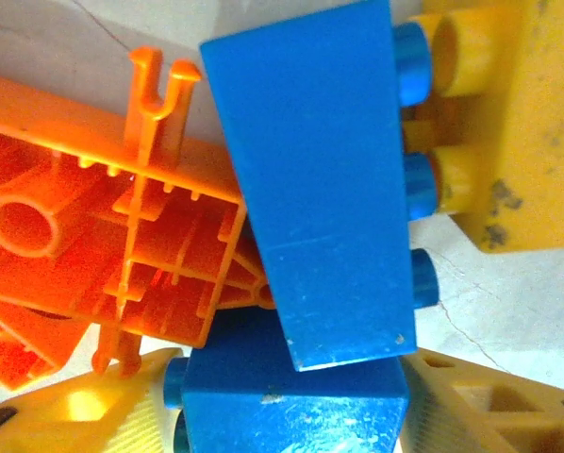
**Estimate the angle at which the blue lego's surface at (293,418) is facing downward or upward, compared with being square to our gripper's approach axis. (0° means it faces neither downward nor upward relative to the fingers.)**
Up by 1°.

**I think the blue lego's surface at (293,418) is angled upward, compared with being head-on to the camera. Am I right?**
No.

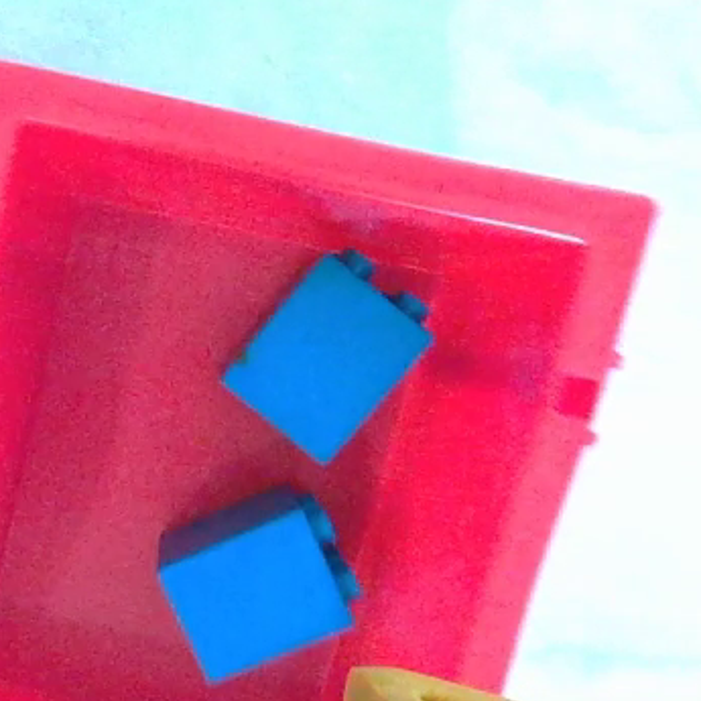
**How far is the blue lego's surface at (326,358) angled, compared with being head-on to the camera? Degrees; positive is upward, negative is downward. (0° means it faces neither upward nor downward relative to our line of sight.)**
-2

